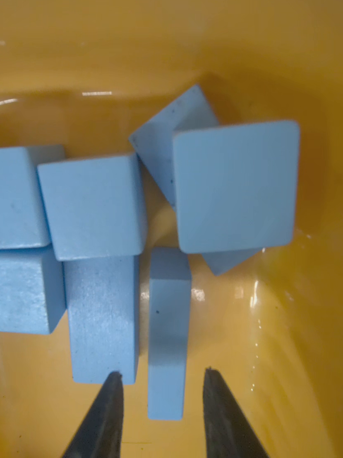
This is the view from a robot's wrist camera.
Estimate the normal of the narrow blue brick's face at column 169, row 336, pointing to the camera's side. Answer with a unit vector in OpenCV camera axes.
(0.15, 0.37, -0.92)
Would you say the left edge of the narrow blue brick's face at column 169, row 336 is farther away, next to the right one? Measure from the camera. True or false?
False
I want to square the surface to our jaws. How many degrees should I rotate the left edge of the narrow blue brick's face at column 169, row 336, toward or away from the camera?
Turn it away from the camera by 7 degrees
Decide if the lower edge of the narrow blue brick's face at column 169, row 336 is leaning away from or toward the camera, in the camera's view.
Away from the camera
